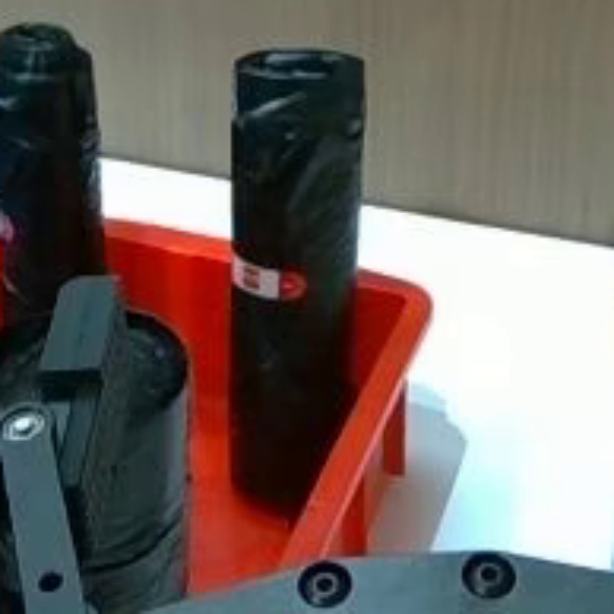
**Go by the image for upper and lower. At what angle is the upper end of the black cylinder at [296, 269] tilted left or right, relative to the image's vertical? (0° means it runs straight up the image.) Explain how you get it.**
Ends: upper [301, 50]; lower [289, 508]
Result: 2° right

